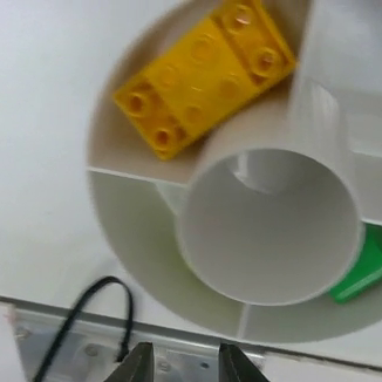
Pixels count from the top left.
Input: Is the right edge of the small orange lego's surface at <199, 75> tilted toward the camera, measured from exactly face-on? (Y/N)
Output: Y
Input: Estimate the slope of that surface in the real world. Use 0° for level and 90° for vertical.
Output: 2°
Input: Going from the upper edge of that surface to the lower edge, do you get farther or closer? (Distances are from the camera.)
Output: farther
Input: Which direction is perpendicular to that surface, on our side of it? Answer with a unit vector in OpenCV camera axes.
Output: [-0.18, 0.43, -0.88]
